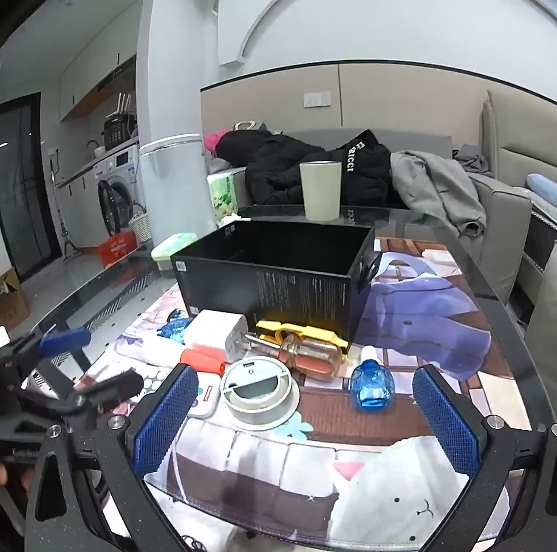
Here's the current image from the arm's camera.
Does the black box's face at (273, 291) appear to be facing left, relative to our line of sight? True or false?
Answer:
true
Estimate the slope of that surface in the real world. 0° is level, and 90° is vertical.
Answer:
90°
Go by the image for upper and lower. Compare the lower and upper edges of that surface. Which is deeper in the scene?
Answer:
lower
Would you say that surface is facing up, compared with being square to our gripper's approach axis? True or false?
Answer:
false
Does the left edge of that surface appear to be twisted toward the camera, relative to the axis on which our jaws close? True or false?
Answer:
false
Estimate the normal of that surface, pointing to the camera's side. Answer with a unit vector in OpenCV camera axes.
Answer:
[-0.44, 0.47, -0.76]
